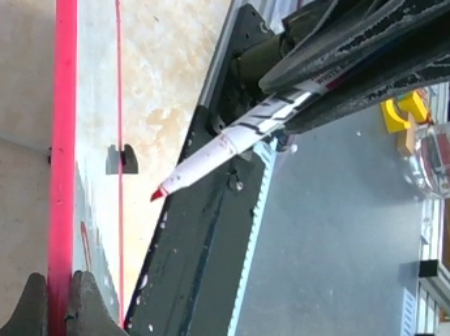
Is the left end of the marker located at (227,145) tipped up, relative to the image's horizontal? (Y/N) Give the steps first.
Ends: left (150,198); right (310,88)
Result: N
